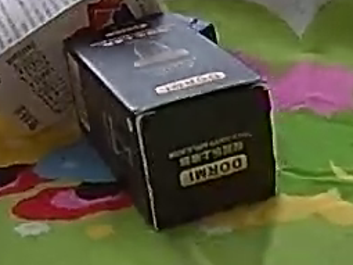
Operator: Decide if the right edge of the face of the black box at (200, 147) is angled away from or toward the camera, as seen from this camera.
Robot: Away from the camera.
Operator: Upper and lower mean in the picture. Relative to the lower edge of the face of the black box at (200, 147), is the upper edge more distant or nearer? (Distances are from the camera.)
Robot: Nearer.
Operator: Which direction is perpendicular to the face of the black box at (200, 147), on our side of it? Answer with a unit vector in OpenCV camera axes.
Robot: [0.32, 0.31, -0.89]
